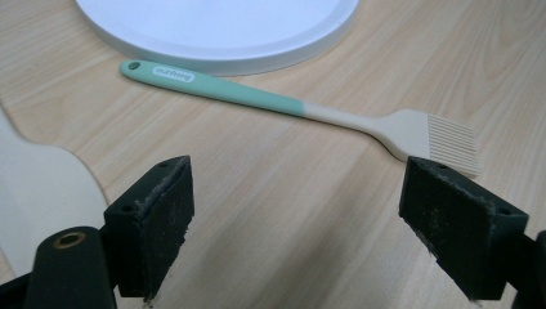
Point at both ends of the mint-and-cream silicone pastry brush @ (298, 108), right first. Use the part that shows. (486, 153) and (120, 66)
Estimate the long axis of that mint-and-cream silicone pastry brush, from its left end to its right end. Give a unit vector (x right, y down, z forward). (0.97, 0.24, -0.06)
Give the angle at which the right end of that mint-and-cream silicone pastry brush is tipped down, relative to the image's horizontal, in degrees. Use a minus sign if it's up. 13
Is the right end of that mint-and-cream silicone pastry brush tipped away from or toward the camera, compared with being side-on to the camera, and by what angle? 1° toward
